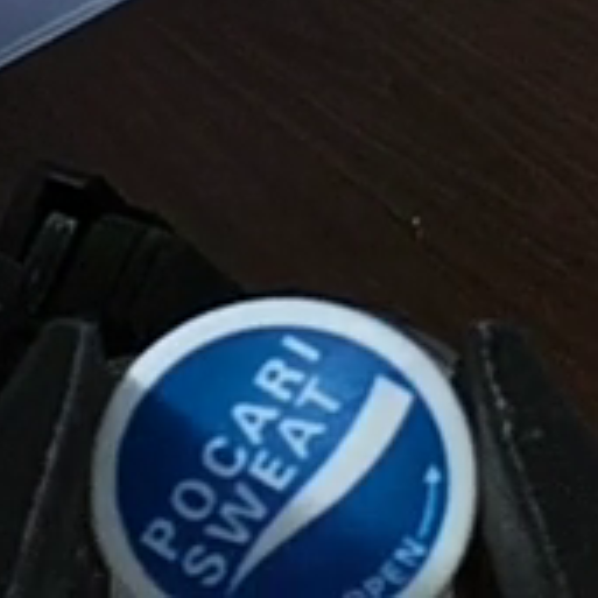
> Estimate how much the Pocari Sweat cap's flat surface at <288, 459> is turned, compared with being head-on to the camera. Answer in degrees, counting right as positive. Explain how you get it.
Normal (right, down, forward): x=-0.03, y=-0.21, z=-0.98
Result: -2
